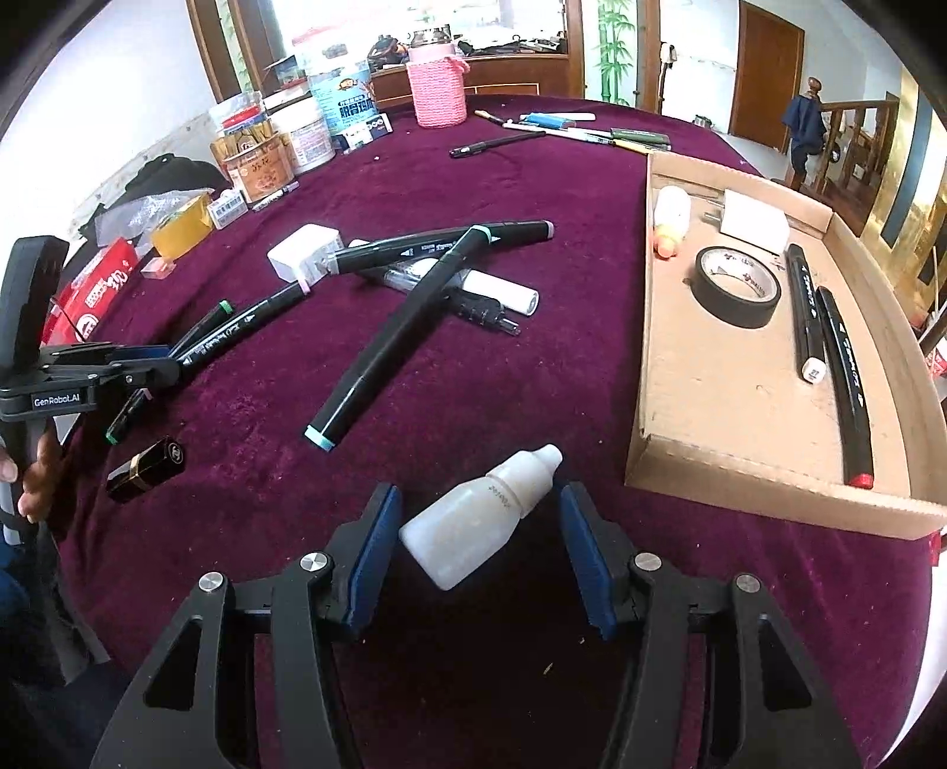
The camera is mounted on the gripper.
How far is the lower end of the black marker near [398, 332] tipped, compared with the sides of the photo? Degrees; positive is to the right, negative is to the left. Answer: -36
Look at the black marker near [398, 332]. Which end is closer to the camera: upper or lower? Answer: lower
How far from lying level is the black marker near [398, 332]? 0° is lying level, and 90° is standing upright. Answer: 9°
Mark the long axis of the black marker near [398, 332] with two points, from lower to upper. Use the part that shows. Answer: [320, 447] and [483, 224]
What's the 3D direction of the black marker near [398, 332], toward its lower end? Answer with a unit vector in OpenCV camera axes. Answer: [-0.49, 0.81, -0.33]
